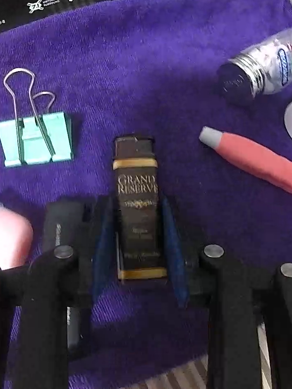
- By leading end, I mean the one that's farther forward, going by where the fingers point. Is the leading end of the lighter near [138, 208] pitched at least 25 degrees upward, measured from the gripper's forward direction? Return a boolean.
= true
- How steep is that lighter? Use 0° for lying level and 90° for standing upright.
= 0 degrees
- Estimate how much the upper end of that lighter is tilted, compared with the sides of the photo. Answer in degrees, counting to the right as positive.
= -2
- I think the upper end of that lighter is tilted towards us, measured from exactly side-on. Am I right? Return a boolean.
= false
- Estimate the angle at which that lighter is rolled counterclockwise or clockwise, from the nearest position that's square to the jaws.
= 3 degrees counterclockwise
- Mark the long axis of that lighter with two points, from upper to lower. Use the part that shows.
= [135, 135] and [141, 280]
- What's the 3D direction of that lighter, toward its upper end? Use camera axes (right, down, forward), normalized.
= [-0.05, -0.96, 0.28]
